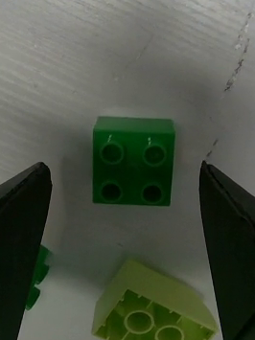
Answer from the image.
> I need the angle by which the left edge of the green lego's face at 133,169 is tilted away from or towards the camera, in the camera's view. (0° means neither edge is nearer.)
0°
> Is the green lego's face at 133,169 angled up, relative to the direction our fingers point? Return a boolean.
true
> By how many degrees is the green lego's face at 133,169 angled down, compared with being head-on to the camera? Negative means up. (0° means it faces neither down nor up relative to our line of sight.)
23
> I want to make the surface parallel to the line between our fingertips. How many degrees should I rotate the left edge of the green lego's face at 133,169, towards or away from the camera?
turn it away from the camera by 1°
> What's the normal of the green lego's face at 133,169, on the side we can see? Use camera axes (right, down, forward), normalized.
(-0.02, 0.39, -0.92)
